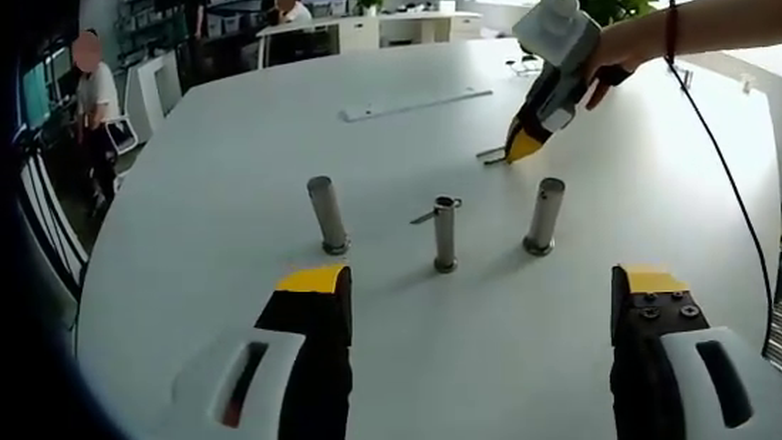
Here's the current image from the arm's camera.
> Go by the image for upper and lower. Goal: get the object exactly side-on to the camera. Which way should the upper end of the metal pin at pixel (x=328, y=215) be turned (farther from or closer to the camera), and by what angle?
turn it 39 degrees farther from the camera
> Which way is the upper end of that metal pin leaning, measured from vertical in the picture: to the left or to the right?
to the left
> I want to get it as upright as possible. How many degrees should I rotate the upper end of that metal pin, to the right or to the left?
turn it 1 degree to the left
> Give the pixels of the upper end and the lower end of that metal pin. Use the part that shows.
(x=318, y=176) and (x=340, y=254)
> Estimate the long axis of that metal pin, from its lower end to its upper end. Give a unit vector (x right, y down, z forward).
x=-0.10, y=-0.75, z=-0.65
